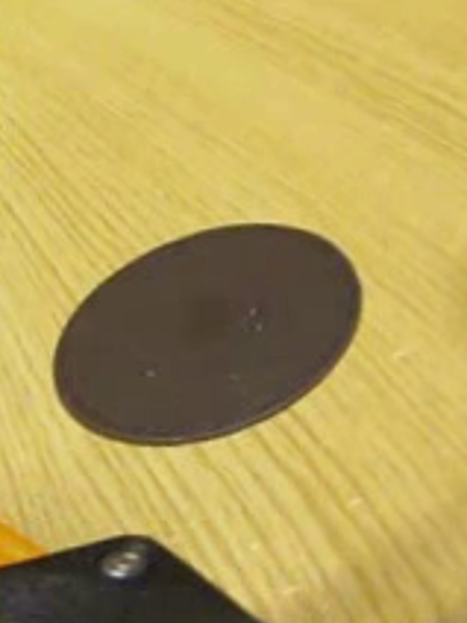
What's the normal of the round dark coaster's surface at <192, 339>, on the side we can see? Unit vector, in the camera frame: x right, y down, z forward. [-0.14, -0.68, -0.72]
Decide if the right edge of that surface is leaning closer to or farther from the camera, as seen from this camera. closer
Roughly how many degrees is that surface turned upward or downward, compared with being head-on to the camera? 42 degrees up
